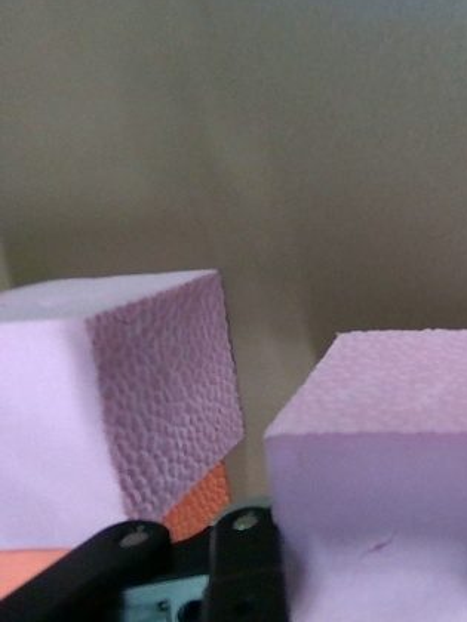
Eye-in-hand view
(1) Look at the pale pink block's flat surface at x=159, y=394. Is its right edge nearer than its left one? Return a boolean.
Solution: false
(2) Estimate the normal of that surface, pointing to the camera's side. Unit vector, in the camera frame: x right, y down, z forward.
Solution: x=0.87, y=-0.05, z=-0.49
